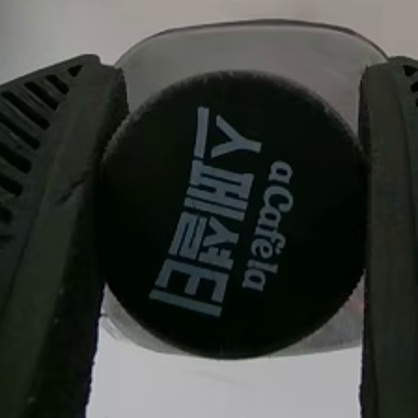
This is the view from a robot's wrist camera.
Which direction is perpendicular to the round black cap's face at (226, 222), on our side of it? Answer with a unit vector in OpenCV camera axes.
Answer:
[-0.10, 0.11, -0.99]
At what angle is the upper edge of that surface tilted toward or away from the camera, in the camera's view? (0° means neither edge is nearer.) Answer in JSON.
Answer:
{"direction": "toward", "degrees": 7}
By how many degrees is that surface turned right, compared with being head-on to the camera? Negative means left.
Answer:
-4
